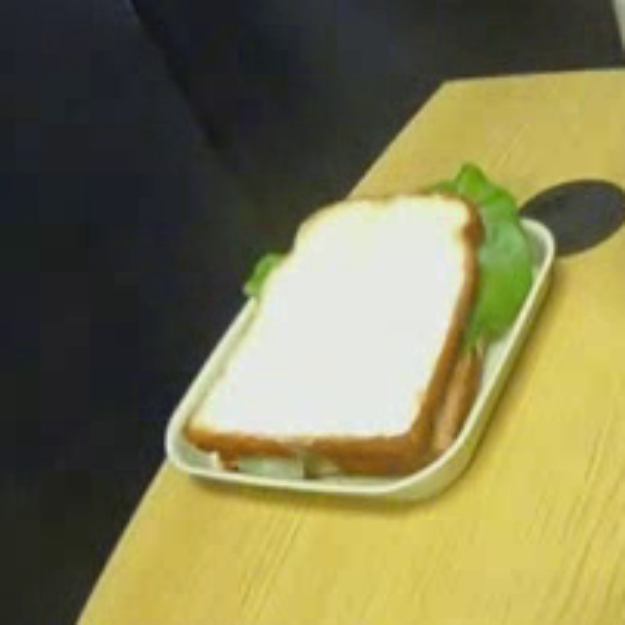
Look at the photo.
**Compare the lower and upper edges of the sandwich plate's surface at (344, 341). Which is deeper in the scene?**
Upper

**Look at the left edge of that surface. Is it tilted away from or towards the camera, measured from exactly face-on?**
Away

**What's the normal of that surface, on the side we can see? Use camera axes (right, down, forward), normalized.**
[-0.43, -0.63, -0.64]

